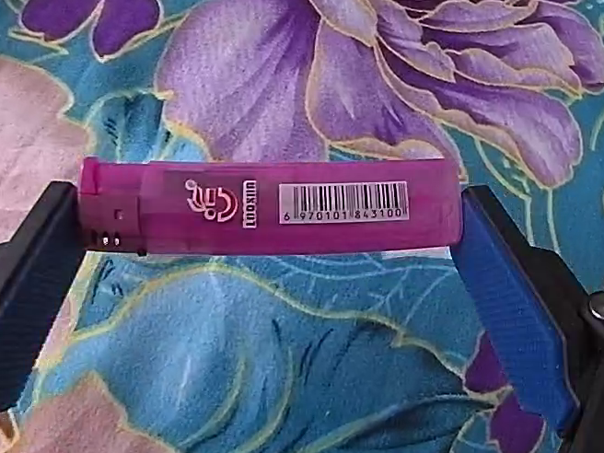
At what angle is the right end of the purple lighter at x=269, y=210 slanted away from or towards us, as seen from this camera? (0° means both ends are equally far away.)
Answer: 2 deg away
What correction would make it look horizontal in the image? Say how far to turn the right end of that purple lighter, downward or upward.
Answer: turn it 1 deg down
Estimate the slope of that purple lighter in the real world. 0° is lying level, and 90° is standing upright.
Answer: 0 deg
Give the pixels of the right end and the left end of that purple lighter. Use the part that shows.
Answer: x=460, y=199 and x=78, y=209
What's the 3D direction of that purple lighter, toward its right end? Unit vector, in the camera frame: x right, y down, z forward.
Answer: (1.00, -0.04, 0.09)
